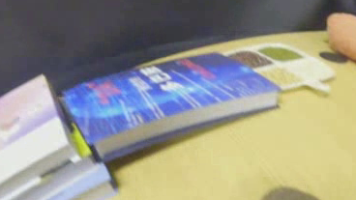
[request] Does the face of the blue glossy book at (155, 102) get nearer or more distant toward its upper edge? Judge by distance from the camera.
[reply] more distant
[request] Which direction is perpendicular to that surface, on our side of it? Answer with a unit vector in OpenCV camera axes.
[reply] x=-0.08, y=-0.85, z=-0.52
